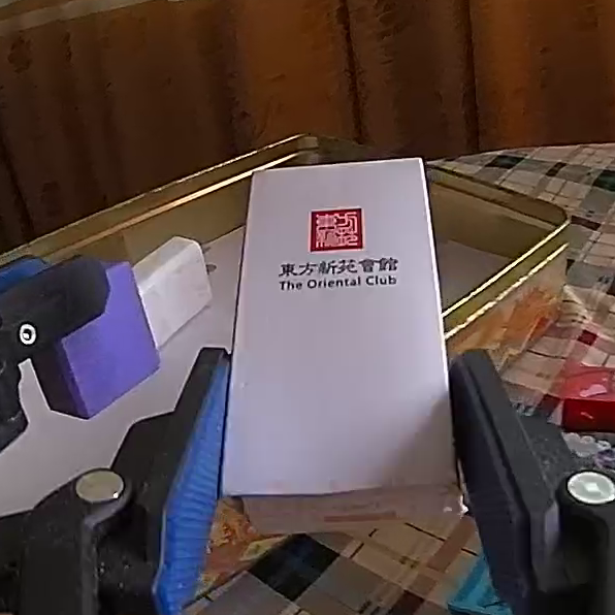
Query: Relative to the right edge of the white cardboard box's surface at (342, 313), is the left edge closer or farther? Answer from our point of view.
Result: Farther.
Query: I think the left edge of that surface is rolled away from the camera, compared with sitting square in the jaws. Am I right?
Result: Yes.
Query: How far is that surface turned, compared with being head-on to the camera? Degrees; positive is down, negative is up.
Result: -31
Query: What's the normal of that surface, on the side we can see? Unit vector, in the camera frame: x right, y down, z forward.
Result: x=-0.18, y=-0.51, z=-0.84
